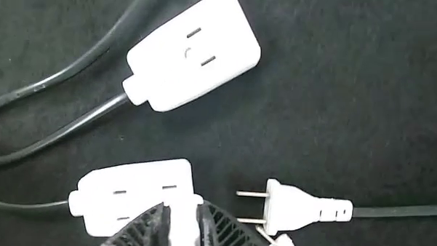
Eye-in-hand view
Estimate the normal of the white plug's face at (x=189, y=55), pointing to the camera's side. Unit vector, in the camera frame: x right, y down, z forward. [-0.10, 0.09, -0.99]
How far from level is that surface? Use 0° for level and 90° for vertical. 3°
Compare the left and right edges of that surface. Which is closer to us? the right edge
